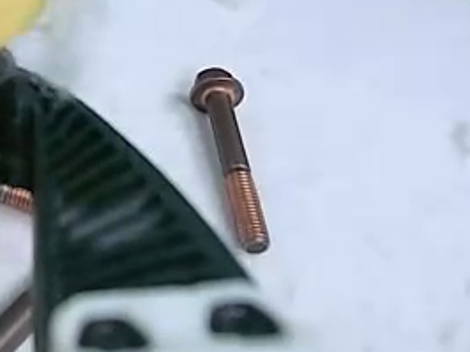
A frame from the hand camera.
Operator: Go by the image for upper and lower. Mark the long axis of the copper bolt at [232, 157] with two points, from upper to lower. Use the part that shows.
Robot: [210, 68] and [256, 252]
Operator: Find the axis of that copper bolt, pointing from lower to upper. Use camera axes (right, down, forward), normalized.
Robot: x=-0.15, y=-0.78, z=0.61
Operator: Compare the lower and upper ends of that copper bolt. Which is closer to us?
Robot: Lower
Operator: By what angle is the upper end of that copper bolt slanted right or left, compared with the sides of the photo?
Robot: 14° left
